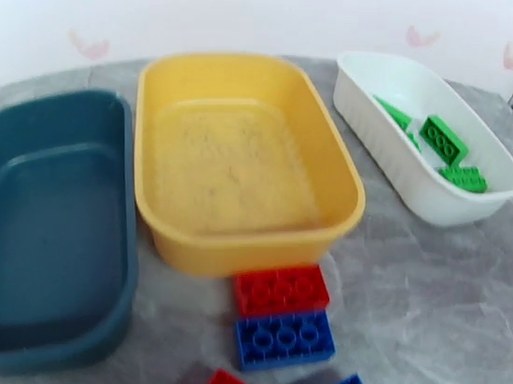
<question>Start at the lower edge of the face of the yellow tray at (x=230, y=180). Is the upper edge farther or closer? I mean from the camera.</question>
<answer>Farther</answer>
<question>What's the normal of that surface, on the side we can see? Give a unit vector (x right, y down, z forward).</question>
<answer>x=0.15, y=-0.66, z=-0.74</answer>
